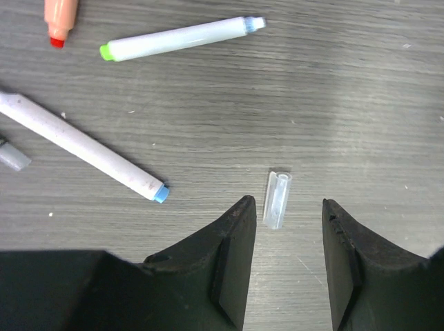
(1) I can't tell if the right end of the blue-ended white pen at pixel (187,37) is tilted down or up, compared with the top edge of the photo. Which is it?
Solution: Up
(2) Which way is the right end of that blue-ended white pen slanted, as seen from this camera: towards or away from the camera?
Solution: Towards the camera
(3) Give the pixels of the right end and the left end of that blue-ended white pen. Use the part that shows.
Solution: (265,22) and (101,54)
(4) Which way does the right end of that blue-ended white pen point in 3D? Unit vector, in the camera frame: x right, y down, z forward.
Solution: (0.96, -0.20, -0.20)
